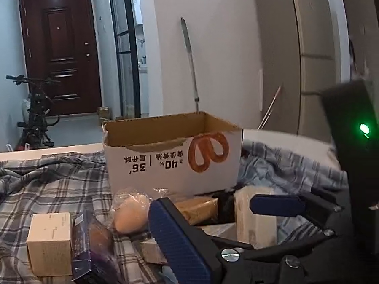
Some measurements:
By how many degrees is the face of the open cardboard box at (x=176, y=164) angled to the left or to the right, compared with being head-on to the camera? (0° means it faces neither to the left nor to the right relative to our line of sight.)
Right by 19°.

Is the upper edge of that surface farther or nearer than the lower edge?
Nearer.

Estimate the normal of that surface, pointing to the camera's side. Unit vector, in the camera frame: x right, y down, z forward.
(0.35, 0.28, -0.89)

